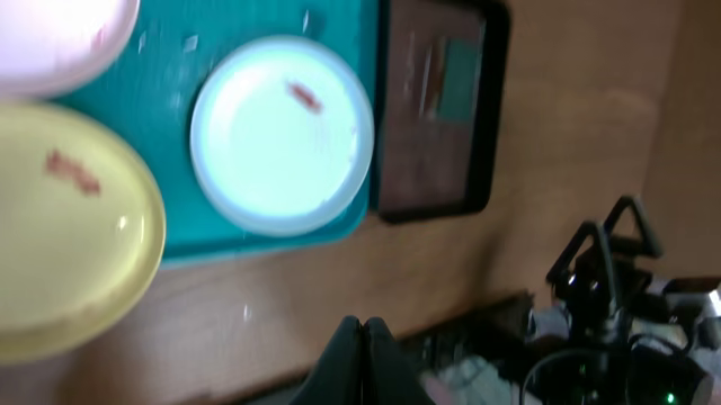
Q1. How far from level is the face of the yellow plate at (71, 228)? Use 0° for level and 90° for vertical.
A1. 4°

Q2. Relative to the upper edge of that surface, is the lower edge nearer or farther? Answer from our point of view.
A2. Farther

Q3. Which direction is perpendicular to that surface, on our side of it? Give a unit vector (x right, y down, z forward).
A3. x=0.51, y=0.16, z=-0.85

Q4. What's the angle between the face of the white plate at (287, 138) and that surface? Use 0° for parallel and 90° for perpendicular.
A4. 3°

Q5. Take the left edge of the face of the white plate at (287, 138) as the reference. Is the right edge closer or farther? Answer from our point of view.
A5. Farther

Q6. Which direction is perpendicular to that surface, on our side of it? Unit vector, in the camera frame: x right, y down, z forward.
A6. x=0.52, y=0.22, z=-0.83

